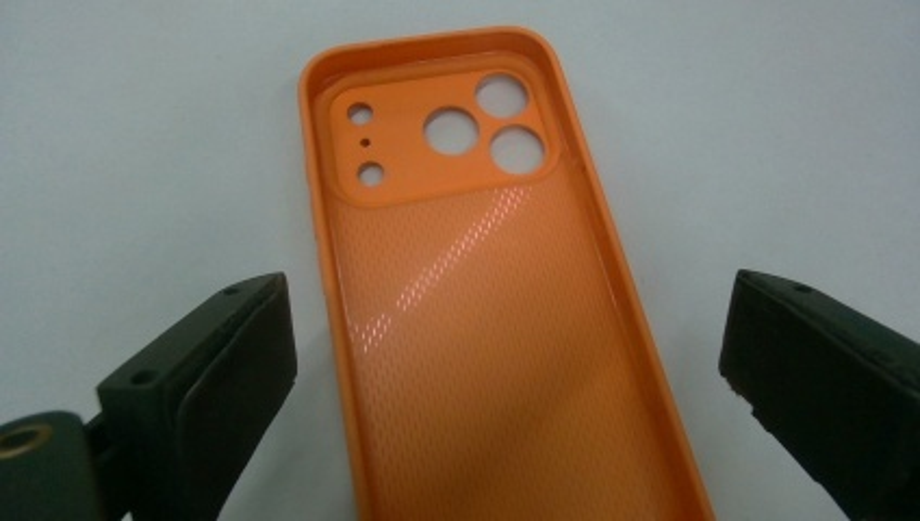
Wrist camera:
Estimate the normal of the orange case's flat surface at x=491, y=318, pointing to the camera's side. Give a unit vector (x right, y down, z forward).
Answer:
x=0.08, y=-0.31, z=-0.95
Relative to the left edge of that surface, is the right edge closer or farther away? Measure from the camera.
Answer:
farther away
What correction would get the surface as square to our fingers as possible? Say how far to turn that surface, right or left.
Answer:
turn it left by 6 degrees
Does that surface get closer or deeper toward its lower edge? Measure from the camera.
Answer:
closer
